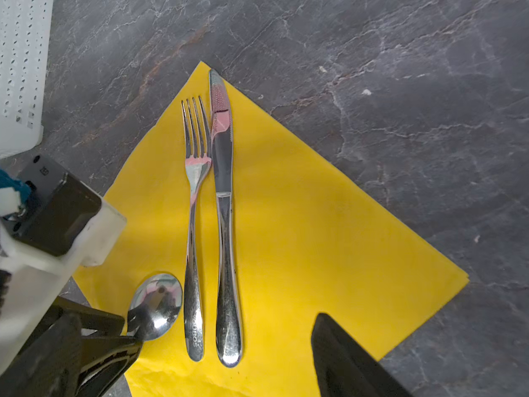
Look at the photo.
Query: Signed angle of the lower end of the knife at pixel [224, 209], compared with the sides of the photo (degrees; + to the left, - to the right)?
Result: -2
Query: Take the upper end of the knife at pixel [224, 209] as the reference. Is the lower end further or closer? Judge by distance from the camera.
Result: closer
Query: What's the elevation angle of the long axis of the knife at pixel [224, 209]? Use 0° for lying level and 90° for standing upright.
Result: 1°
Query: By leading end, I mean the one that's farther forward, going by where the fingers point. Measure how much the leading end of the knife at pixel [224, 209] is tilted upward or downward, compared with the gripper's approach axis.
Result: up by 50°
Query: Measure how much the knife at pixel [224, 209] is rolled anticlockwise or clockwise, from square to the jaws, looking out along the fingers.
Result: anticlockwise by 1°
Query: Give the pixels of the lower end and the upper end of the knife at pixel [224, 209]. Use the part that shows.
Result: [230, 367] and [218, 69]
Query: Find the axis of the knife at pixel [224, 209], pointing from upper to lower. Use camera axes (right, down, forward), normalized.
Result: x=0.06, y=0.99, z=-0.14
